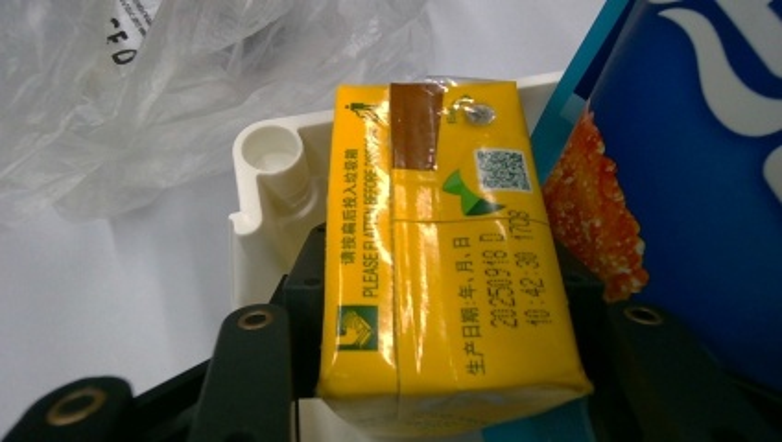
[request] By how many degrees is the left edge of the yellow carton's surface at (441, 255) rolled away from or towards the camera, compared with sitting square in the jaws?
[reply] away by 3 degrees
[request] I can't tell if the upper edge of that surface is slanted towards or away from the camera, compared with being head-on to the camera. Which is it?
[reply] away
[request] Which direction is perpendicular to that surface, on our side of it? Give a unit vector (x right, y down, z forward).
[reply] [-0.05, -0.43, -0.90]
